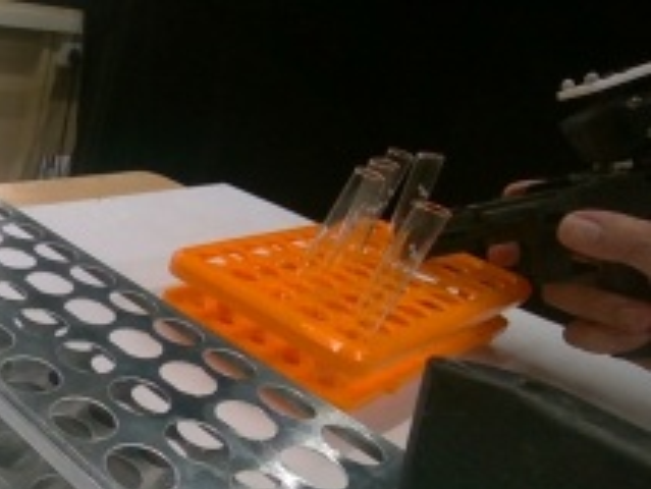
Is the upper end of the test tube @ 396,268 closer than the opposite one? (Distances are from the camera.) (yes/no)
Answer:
Yes.
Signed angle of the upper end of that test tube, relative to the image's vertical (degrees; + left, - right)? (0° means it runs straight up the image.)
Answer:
-30
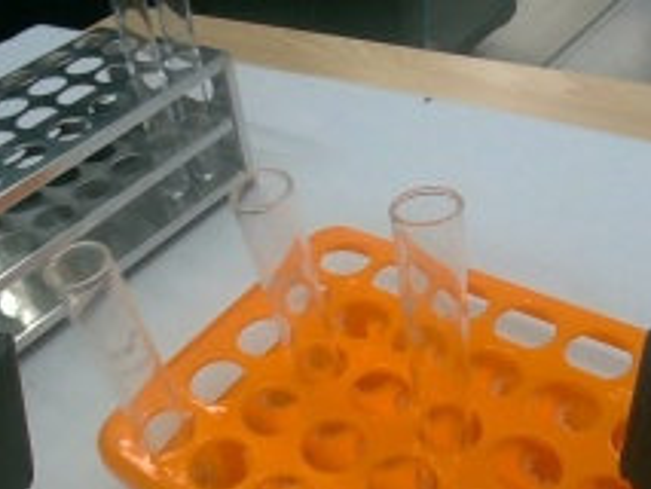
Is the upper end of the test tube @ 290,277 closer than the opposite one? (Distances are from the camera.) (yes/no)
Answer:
Yes.
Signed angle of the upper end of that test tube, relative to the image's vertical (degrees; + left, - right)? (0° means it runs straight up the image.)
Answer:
18
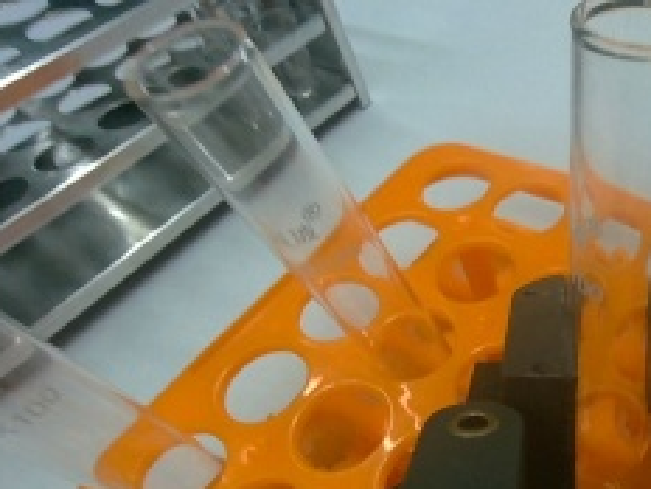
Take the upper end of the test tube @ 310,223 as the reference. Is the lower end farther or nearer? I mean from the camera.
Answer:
Farther.
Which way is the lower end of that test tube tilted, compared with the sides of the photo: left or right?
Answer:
Right.
